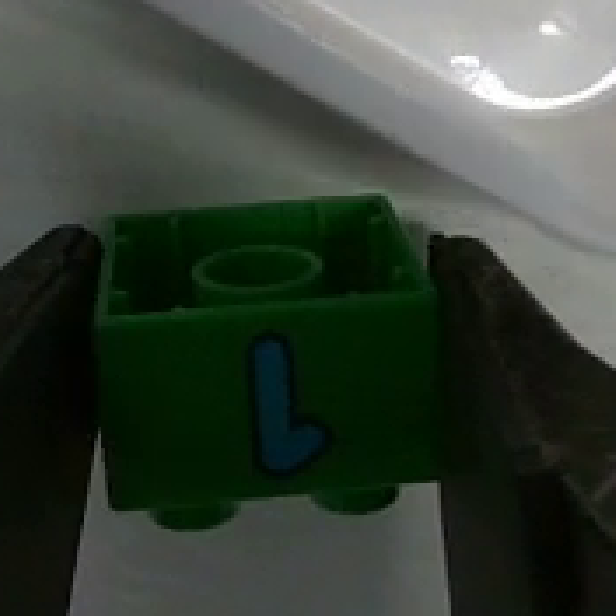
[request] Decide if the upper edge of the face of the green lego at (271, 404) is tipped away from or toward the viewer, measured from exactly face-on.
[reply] toward
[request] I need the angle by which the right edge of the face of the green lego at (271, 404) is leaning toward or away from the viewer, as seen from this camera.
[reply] away by 1 degree
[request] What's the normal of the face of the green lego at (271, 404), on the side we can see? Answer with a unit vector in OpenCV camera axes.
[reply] x=0.05, y=0.32, z=-0.95
